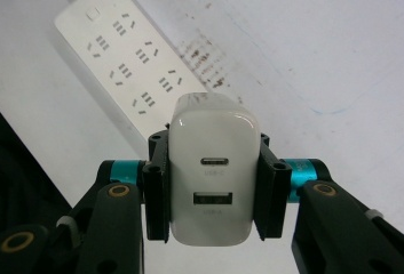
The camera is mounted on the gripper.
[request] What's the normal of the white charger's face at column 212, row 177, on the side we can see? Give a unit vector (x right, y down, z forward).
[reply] (0.08, 0.26, -0.96)
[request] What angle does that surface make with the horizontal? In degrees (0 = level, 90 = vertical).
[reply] 17°
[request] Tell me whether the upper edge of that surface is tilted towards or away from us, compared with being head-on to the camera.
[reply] towards us
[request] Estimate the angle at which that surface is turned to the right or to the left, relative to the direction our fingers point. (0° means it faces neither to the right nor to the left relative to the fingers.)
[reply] 0°
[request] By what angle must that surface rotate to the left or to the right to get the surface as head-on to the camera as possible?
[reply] turn it 7° to the left
